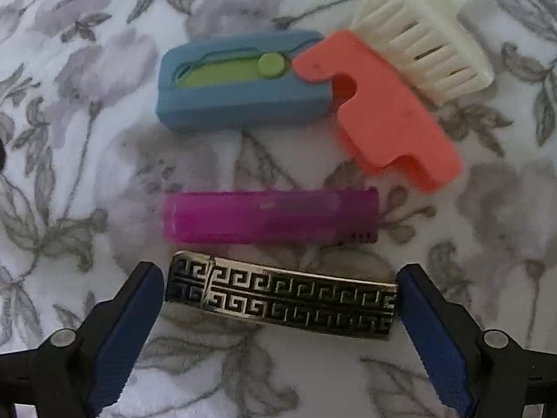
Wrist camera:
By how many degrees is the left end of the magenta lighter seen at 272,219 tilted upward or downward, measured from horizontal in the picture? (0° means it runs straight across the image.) Down by 1 degree
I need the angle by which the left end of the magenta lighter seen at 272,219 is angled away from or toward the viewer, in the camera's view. Away by 10 degrees
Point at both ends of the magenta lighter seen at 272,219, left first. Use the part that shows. 162,219 and 382,215
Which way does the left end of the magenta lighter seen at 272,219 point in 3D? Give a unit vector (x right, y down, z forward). (-0.99, 0.03, 0.14)
